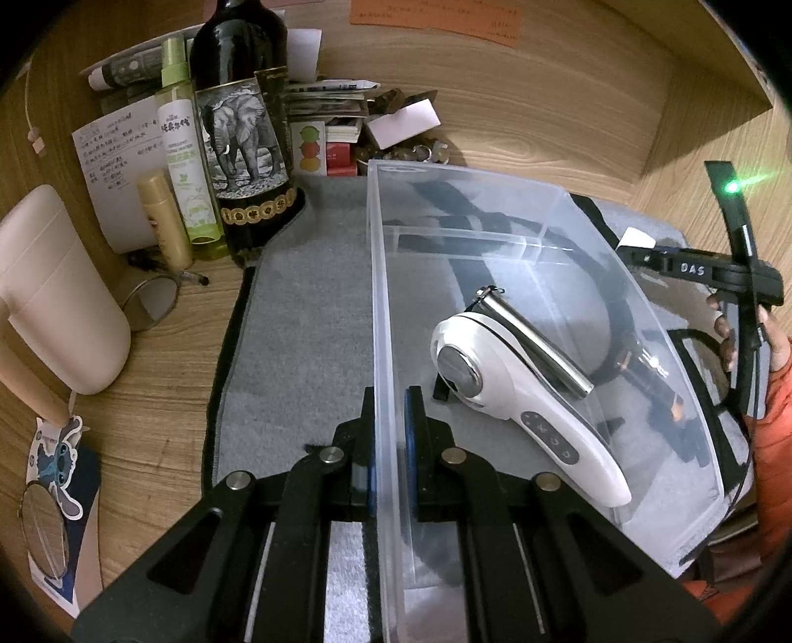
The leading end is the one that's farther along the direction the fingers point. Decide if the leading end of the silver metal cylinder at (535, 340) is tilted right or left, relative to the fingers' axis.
Left.

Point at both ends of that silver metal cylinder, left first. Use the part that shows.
(478, 289) and (589, 393)

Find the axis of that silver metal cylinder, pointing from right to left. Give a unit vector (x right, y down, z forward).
(-0.66, -0.66, 0.36)

